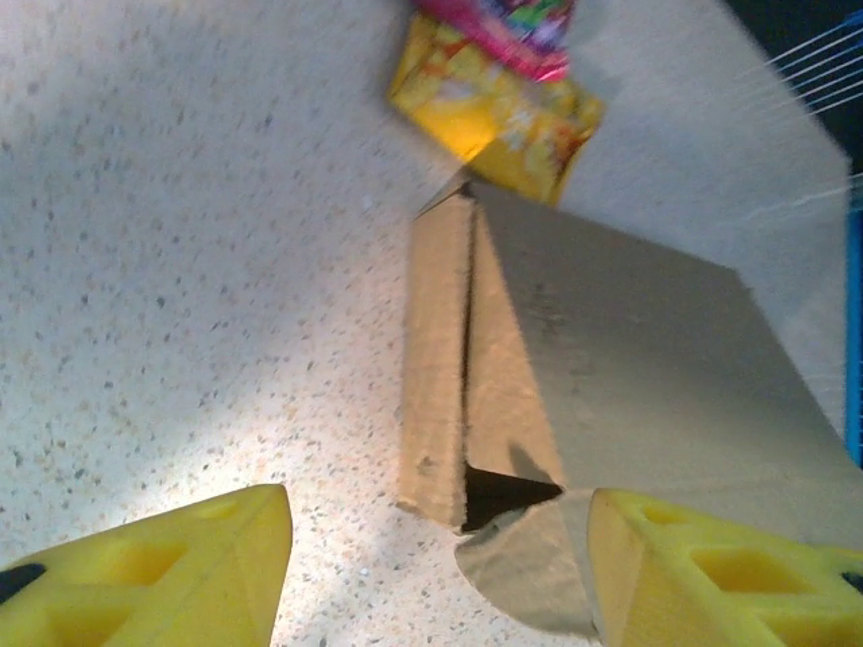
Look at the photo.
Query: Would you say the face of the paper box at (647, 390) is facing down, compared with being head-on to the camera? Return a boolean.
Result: False
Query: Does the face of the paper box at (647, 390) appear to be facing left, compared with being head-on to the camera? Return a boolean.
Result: False
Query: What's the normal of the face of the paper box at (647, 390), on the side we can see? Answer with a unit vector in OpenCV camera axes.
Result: x=0.52, y=-0.52, z=-0.68
